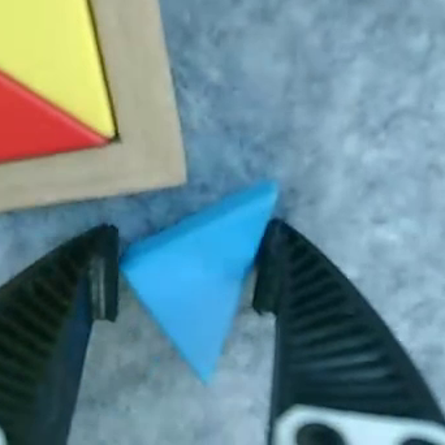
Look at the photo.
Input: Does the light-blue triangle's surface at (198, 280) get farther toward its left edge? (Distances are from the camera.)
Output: no
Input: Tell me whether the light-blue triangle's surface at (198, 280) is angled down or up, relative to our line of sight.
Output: down
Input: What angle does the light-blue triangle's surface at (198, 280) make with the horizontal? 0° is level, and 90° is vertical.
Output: 9°
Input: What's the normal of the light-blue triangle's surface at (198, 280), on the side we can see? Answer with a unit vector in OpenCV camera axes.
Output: [0.20, 0.45, -0.87]
